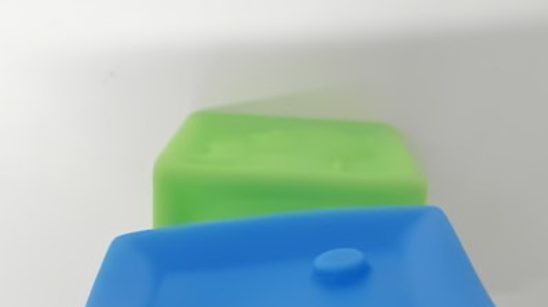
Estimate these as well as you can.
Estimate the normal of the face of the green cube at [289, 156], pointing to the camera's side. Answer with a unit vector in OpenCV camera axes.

(0.05, -0.97, -0.26)

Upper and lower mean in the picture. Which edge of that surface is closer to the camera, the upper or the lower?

Lower.

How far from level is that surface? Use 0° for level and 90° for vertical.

88 deg.

